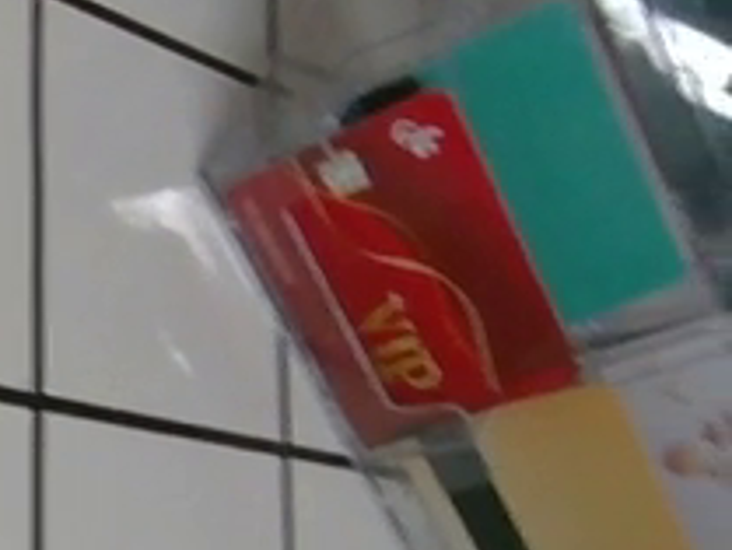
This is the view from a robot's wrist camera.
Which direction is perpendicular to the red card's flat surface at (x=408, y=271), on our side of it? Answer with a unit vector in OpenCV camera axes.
x=0.19, y=0.44, z=-0.88

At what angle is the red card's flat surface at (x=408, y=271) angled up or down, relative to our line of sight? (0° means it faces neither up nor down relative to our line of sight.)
27 degrees down

